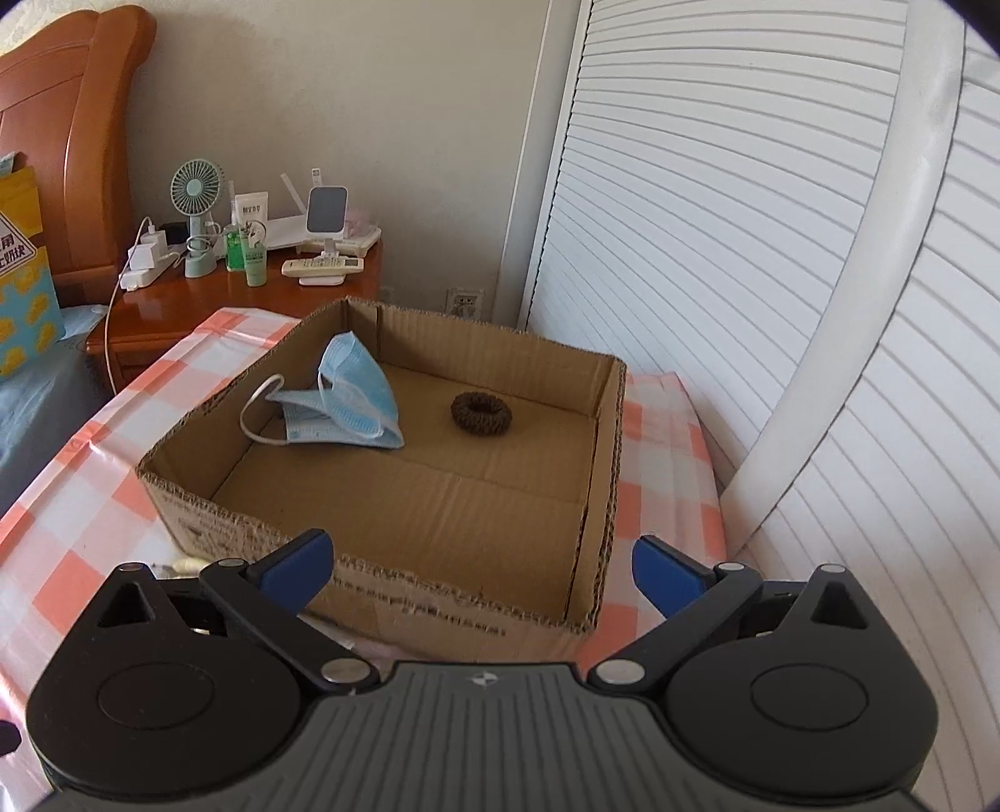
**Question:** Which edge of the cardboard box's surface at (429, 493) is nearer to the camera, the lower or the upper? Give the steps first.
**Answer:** Normal (right, down, forward): [0.16, -0.79, -0.59]
Result: the lower edge

